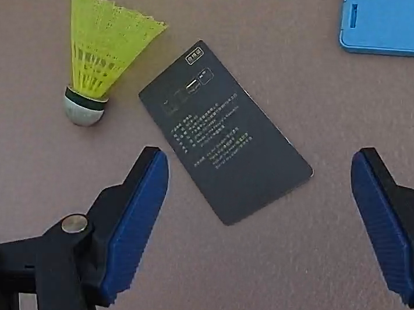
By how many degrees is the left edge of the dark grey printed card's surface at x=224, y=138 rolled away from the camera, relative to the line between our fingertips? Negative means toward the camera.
19
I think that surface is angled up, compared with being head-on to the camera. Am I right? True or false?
true
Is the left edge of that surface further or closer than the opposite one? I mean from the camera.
further
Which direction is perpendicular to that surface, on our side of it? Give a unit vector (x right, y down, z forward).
[-0.44, -0.17, -0.88]
